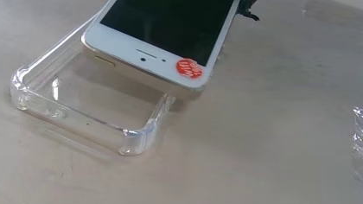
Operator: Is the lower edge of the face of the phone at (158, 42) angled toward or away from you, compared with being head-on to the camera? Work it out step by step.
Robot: Normal (right, down, forward): (0.28, -0.67, -0.69)
Result: Toward
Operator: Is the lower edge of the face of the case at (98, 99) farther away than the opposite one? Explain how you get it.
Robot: Normal (right, down, forward): (0.28, -0.78, -0.56)
Result: Nope
